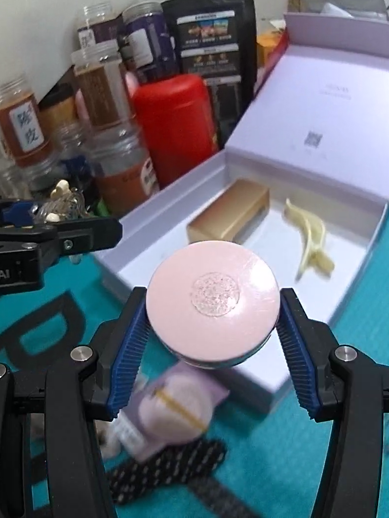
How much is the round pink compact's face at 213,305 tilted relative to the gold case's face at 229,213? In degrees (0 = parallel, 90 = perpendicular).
14°.
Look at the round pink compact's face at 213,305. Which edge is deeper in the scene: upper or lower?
Upper.
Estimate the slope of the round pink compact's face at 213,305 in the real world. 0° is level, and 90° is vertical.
14°.
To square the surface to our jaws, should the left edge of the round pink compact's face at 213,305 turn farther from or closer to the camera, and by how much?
Turn it closer to the camera by 2°.
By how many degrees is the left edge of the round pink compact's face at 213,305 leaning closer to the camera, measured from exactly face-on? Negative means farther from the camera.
-2
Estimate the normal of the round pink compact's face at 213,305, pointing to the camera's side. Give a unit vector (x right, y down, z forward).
(-0.09, -0.46, -0.88)
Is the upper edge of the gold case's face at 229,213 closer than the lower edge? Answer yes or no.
No.
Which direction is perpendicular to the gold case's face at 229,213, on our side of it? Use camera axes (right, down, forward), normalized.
(-0.16, -0.65, -0.74)
